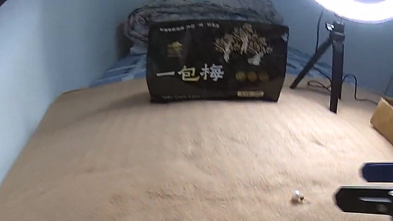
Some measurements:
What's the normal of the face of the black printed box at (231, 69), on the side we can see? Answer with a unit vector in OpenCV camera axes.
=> x=-0.02, y=0.16, z=-0.99
